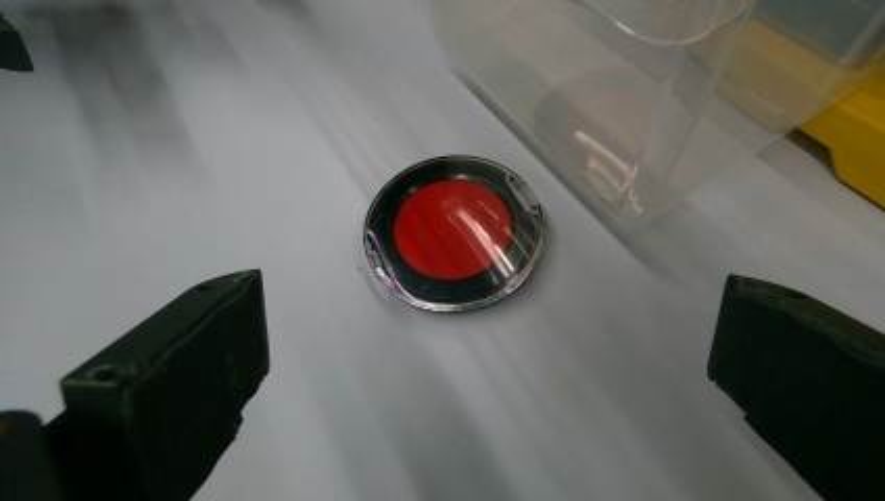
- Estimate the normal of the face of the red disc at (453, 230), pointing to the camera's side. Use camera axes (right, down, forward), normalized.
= x=-0.09, y=-0.47, z=-0.88
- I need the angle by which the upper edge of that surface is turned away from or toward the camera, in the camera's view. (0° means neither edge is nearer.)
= 31 degrees away
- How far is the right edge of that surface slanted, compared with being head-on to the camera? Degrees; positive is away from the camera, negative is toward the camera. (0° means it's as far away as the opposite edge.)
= -5
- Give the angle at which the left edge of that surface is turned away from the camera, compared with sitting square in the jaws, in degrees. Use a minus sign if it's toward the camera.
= 6
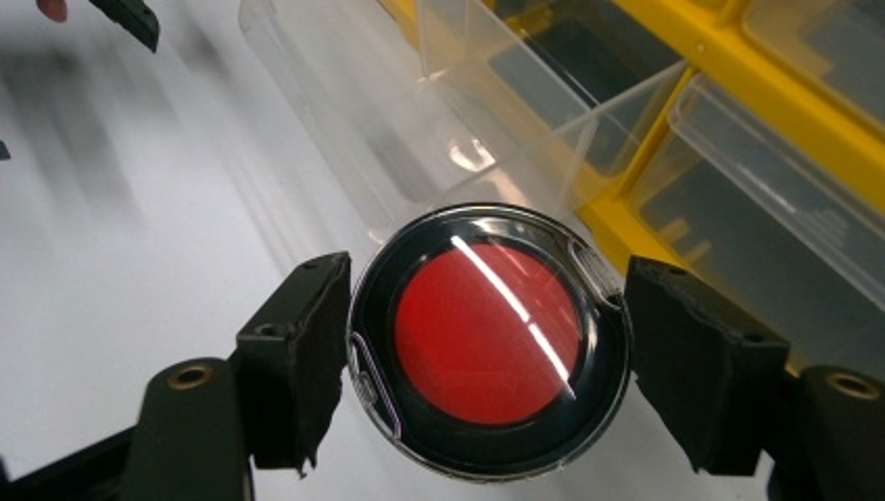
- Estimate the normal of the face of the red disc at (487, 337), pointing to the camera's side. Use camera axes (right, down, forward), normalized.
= x=-0.05, y=-0.35, z=-0.94
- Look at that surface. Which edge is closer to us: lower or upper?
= lower
